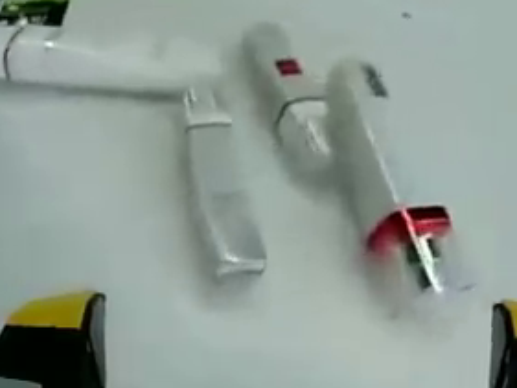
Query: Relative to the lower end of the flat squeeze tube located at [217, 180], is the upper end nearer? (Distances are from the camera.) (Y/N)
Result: N
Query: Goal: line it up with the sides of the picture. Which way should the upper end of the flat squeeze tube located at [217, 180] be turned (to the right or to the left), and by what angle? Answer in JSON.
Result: {"turn": "right", "degrees": 11}
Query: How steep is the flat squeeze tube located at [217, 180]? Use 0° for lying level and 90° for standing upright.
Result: 1°.
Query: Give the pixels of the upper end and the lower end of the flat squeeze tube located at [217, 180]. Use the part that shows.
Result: [200, 80] and [238, 279]
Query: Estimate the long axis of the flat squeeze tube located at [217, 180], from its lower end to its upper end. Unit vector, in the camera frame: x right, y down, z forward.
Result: x=-0.22, y=-0.84, z=0.50
